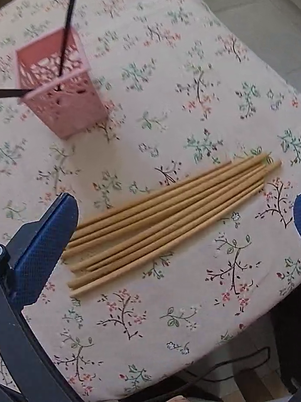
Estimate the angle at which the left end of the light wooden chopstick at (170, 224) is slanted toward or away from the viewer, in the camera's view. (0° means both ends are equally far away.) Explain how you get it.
Ends: left (72, 273); right (265, 165)
Axis, right to left (right, down, forward): [-0.88, 0.48, 0.00]
Result: 1° toward
